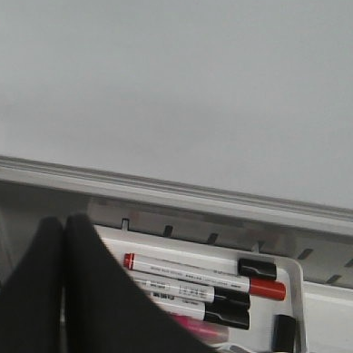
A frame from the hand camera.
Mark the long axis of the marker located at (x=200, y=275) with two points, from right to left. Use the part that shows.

(x=285, y=293) and (x=123, y=260)

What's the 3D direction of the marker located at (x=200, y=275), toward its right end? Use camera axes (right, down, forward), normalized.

[0.98, 0.15, 0.09]

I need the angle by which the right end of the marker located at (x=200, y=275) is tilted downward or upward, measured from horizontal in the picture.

Downward by 12 degrees

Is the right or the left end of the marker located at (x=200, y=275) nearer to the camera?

The left end

